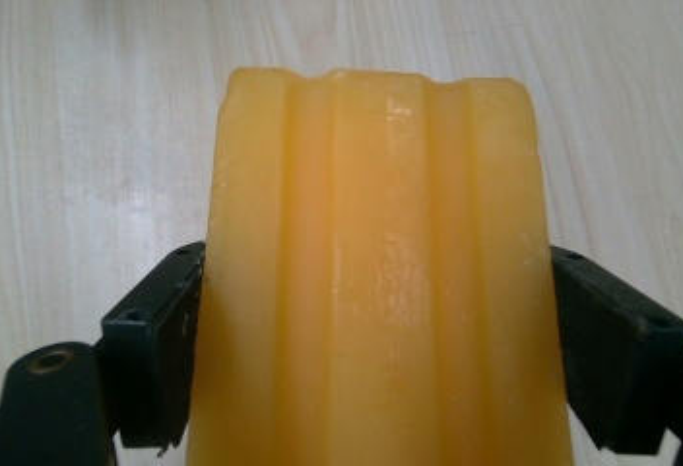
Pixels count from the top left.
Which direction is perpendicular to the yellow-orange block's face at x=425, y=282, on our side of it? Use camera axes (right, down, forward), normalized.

[0.04, -0.21, -0.98]

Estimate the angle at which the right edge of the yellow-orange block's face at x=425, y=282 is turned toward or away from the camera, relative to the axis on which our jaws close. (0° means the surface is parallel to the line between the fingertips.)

1° away

